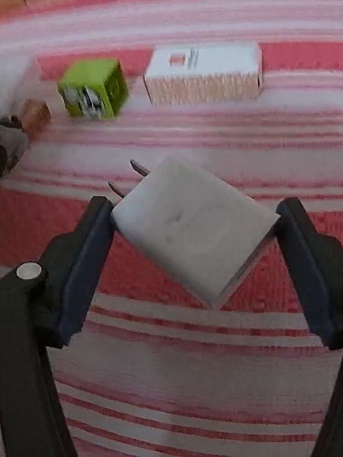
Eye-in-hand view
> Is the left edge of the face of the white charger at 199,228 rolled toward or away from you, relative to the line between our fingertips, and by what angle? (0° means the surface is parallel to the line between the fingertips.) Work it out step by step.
Normal (right, down, forward): [-0.18, -0.35, -0.92]
Line between the fingertips: [1.00, 0.01, -0.06]
Result: away by 7°
